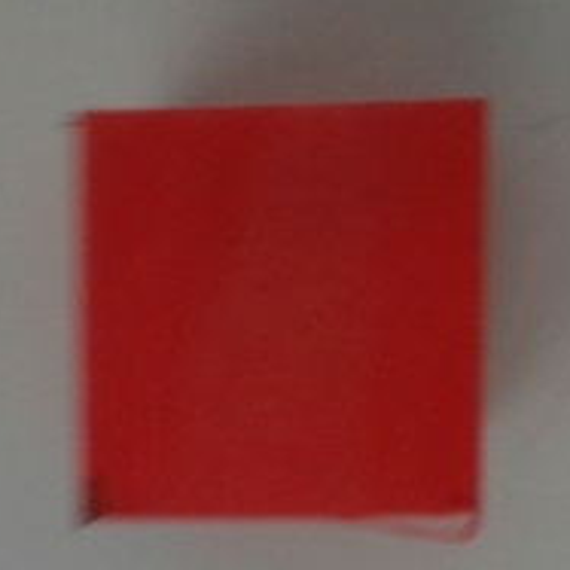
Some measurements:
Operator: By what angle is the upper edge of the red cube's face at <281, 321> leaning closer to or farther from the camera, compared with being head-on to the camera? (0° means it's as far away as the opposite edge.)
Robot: 4° closer to the camera
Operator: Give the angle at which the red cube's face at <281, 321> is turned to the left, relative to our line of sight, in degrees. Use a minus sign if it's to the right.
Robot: 3
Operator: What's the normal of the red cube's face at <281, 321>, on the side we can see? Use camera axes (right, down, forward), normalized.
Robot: (-0.04, 0.05, -1.00)
